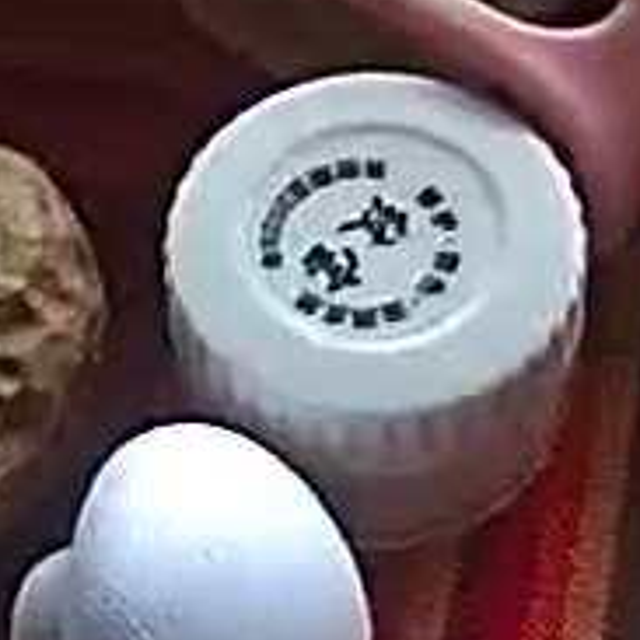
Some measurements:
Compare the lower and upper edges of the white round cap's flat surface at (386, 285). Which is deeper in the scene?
the upper edge
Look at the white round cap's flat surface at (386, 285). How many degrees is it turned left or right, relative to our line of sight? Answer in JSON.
{"direction": "left", "degrees": 1}
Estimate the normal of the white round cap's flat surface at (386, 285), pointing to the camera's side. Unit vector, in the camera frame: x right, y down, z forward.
x=-0.04, y=-0.53, z=-0.85
